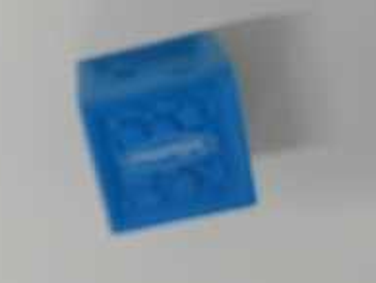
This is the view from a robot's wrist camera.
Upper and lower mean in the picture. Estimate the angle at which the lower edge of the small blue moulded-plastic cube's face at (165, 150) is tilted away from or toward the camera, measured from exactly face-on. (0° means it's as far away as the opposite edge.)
19° away
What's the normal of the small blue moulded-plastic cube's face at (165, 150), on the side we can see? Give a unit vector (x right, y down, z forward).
(0.12, 0.32, -0.94)
